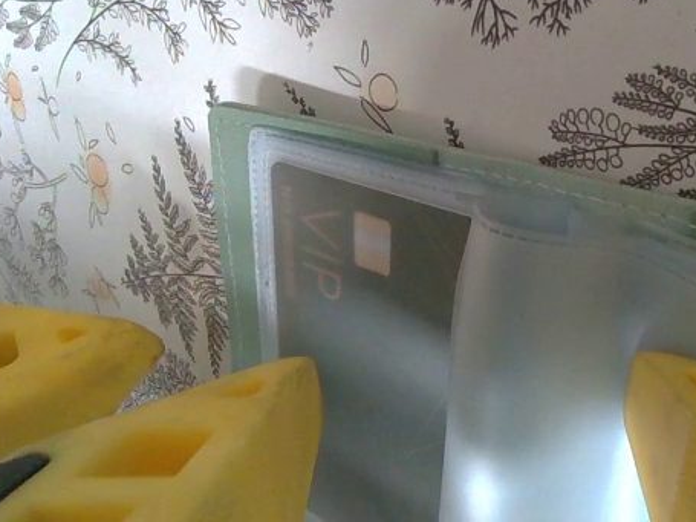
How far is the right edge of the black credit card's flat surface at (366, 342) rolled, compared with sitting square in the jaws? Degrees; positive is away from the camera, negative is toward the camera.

-32

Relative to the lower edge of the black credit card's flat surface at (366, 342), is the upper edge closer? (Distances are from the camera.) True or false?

True

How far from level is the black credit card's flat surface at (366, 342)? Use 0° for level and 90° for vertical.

3°

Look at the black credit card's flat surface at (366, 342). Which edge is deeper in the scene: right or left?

Left

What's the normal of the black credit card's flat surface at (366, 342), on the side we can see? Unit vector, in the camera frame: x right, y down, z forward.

x=-0.67, y=0.36, z=-0.65

